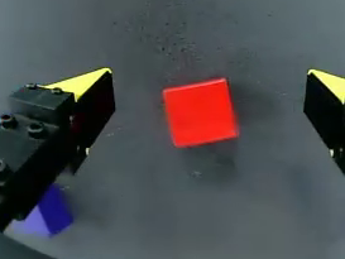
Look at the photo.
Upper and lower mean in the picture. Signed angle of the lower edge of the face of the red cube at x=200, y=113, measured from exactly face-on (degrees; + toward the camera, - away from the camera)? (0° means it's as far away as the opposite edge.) -7
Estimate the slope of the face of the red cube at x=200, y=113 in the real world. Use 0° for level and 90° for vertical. 1 degree.
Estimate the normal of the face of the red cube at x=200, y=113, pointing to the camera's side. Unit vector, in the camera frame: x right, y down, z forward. x=-0.13, y=0.19, z=-0.97
